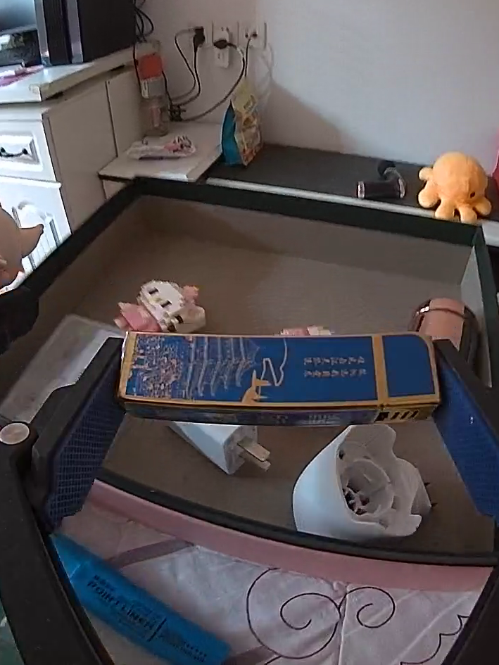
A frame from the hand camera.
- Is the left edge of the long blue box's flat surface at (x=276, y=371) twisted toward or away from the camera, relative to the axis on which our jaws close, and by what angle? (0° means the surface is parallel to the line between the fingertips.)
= 0°.
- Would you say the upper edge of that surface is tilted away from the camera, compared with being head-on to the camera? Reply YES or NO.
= YES
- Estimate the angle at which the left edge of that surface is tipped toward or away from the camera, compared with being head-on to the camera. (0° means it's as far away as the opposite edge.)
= 0°.
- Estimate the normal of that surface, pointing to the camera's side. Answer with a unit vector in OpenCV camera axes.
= x=-0.05, y=-0.50, z=-0.86
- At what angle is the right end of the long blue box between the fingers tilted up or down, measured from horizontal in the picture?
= Up by 1°.
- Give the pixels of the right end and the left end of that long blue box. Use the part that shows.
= (x=441, y=372) and (x=116, y=376)
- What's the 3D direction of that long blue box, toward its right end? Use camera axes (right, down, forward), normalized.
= x=1.00, y=0.00, z=-0.05
